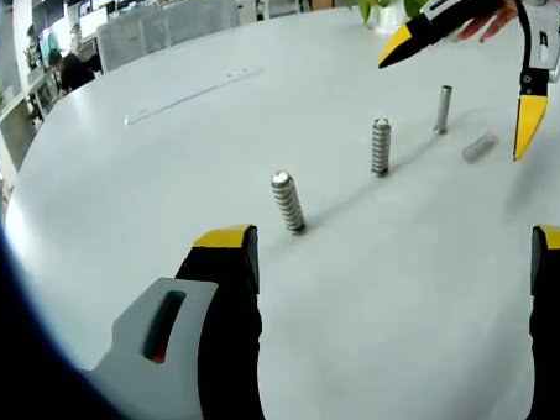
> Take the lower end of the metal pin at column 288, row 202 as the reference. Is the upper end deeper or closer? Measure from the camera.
closer
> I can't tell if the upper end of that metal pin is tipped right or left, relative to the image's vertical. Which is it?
left
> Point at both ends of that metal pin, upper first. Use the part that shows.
column 279, row 171 and column 298, row 232
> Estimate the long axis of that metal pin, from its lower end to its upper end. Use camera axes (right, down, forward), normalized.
(-0.21, -0.63, -0.75)
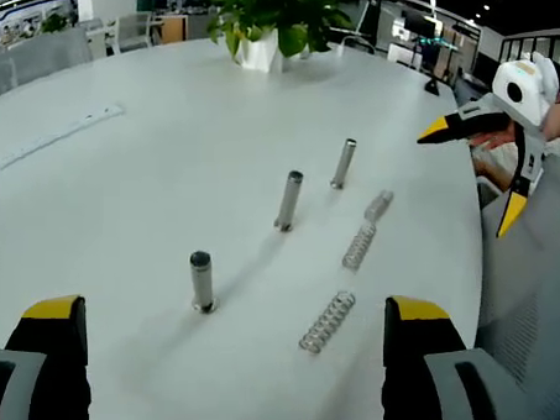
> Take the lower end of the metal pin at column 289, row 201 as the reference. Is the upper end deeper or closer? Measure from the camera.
closer
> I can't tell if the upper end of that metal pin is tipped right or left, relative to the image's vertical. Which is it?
right
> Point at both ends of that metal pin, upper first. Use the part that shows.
column 297, row 171 and column 281, row 231
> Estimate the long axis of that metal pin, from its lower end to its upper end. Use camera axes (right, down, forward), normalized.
(0.17, -0.71, -0.68)
